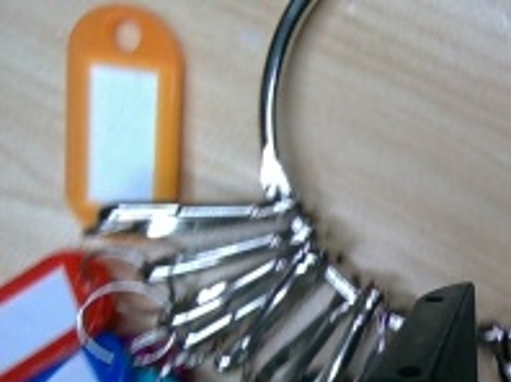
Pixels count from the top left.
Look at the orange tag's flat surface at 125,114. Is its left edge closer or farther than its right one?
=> Farther.
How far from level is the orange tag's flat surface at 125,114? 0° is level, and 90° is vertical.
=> 2 deg.
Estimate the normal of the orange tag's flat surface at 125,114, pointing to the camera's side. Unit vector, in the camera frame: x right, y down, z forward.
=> x=-0.42, y=-0.04, z=-0.91
